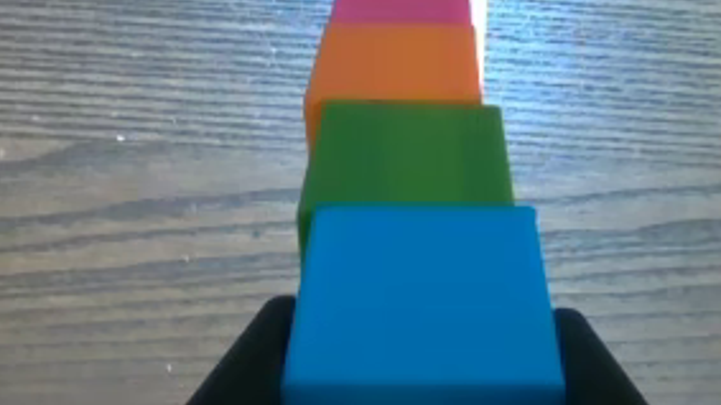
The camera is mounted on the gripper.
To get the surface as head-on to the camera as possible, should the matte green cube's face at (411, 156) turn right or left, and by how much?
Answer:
Turn it 2 degrees right
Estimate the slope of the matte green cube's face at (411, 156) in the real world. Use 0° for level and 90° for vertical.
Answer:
84 degrees
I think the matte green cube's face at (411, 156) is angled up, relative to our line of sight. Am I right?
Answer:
Yes
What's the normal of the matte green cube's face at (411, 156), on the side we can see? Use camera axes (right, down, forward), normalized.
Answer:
(-0.06, -0.74, -0.67)
